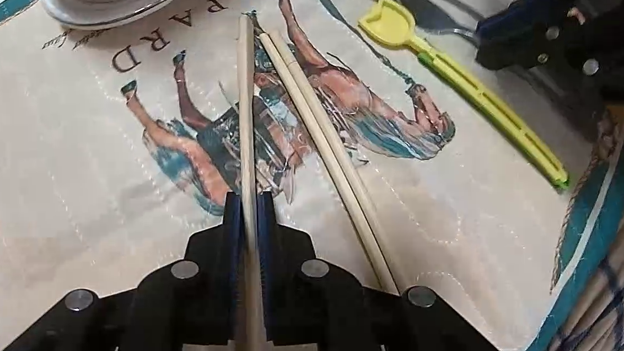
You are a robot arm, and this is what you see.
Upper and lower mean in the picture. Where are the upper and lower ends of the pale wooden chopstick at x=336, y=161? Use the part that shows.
x=269, y=30 and x=394, y=295
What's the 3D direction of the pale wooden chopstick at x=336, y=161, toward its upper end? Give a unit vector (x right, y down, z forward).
x=-0.41, y=-0.90, z=0.14
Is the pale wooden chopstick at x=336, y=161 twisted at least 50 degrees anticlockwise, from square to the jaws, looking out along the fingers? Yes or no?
no
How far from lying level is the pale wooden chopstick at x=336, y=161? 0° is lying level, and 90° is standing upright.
1 degree
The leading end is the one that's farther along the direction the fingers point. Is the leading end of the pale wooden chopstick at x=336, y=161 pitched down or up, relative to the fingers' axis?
up
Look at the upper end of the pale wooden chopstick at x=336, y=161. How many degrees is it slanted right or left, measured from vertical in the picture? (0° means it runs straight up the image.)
left by 25 degrees
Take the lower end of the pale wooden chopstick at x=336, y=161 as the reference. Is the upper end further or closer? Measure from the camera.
further
